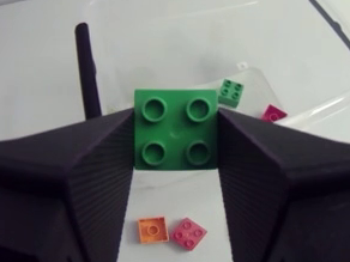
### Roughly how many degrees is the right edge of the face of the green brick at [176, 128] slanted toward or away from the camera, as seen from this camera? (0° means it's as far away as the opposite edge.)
2° away

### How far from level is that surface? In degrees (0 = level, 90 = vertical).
32°

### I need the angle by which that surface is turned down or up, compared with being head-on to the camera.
8° down

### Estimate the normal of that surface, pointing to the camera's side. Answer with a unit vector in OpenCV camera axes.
x=0.03, y=0.15, z=-0.99

